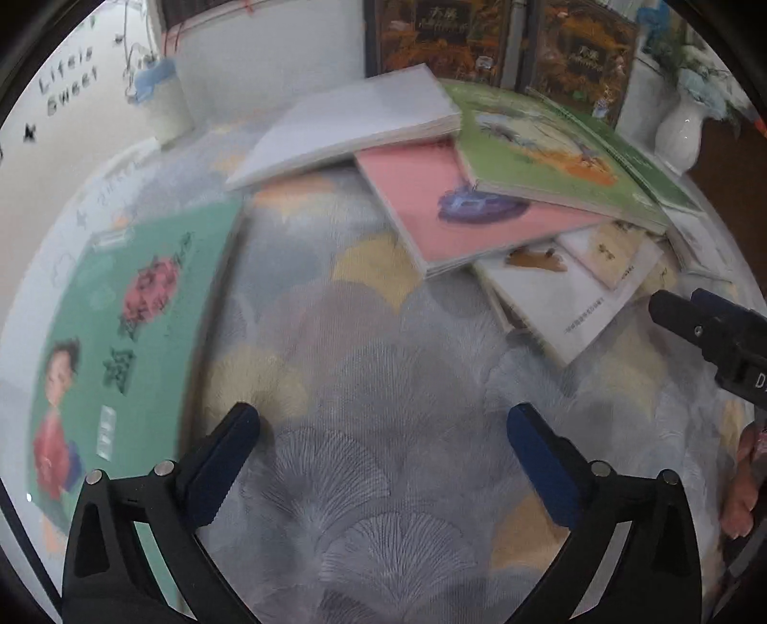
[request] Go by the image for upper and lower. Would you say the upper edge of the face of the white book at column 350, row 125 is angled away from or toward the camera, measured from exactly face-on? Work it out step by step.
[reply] Normal (right, down, forward): [-0.27, -0.53, -0.80]
Result: Away from the camera
